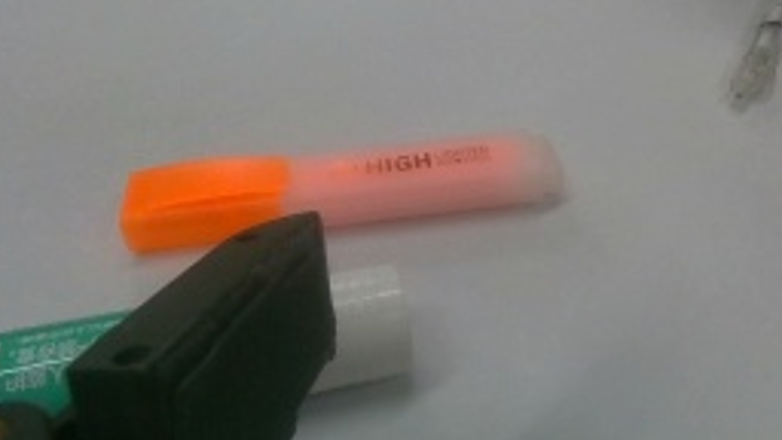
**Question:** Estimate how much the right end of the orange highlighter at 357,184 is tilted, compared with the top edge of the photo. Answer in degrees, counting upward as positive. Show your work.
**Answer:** Ends: right 560,165; left 118,207
Result: 5

